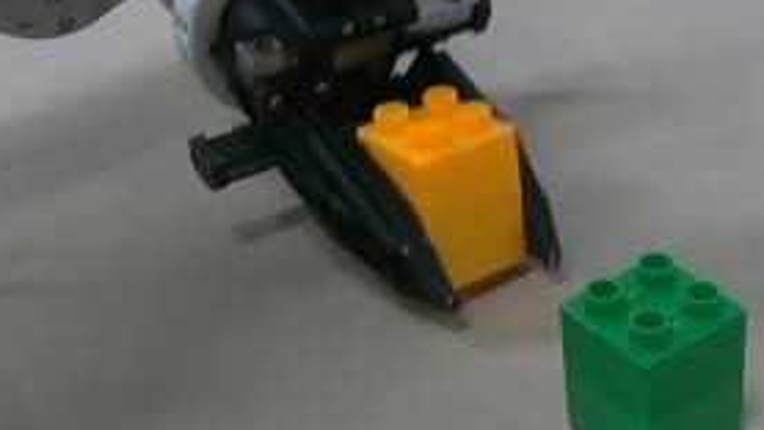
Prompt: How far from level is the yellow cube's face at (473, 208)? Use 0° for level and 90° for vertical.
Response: 90 degrees

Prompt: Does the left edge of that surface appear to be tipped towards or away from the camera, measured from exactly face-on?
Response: Towards the camera

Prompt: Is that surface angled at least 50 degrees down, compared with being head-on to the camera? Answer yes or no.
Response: No

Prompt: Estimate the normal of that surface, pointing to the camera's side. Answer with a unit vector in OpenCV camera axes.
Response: [0.41, 0.39, -0.82]

